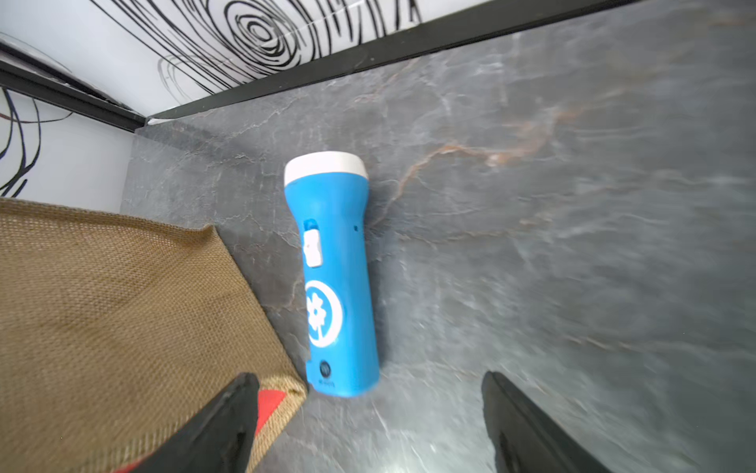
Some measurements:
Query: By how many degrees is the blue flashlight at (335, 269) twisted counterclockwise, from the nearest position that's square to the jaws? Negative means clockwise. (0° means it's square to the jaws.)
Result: 8
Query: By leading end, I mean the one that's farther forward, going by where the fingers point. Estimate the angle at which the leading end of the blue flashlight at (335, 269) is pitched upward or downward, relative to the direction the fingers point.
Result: 59° up.
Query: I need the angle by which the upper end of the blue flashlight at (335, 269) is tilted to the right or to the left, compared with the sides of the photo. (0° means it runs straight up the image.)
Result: 5° left.
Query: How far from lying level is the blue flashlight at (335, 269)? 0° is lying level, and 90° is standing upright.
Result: 7°.
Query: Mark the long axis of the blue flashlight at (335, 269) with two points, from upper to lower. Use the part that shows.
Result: (324, 151) and (346, 397)
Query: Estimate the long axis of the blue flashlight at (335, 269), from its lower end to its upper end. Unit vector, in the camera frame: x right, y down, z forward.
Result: (-0.11, -0.99, 0.08)
